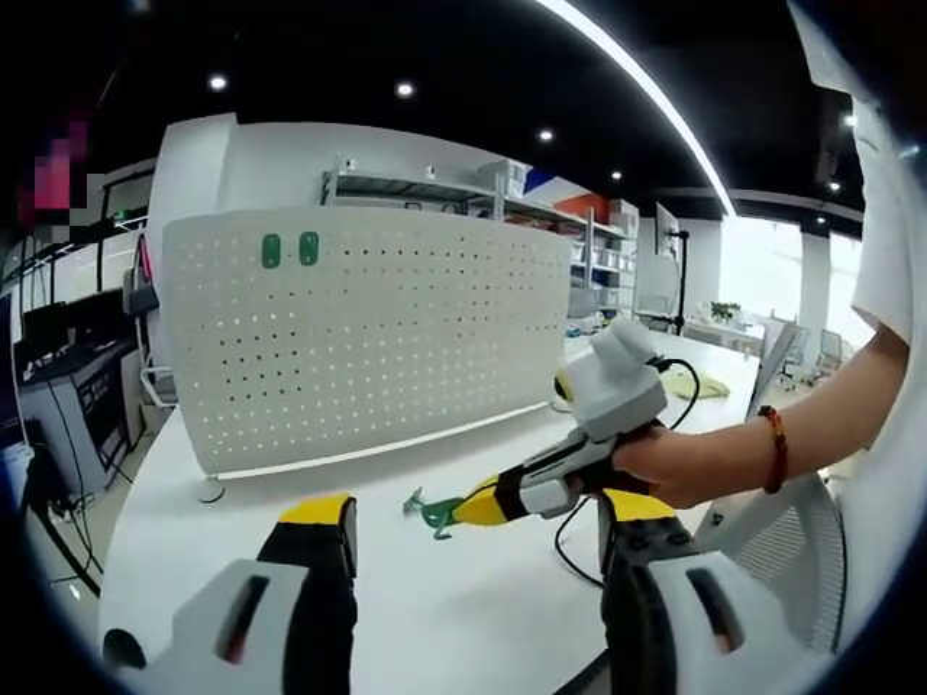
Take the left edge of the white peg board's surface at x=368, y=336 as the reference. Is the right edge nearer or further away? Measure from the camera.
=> Further away
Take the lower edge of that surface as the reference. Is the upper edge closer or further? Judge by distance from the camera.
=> Closer
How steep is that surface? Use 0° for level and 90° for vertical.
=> 90 deg
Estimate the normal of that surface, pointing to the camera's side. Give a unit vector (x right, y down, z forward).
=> [0.53, 0.22, -0.82]
